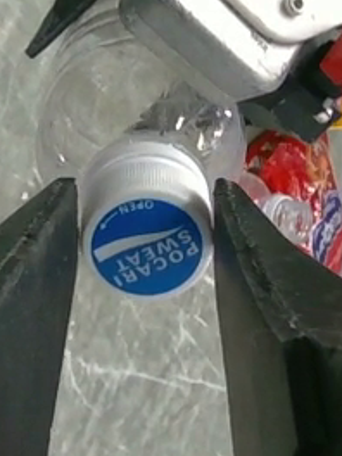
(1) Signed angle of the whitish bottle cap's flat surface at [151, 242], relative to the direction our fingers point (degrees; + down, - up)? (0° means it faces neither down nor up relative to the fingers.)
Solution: -28
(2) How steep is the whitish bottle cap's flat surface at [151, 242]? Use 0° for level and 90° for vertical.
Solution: 52°
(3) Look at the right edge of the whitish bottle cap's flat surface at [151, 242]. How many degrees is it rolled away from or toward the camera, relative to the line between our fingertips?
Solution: away by 1°
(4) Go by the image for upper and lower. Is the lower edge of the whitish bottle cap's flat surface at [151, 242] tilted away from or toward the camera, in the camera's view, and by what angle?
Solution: away by 33°
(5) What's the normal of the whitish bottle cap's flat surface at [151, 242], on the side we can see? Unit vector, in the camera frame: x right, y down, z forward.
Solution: [0.01, 0.53, -0.85]
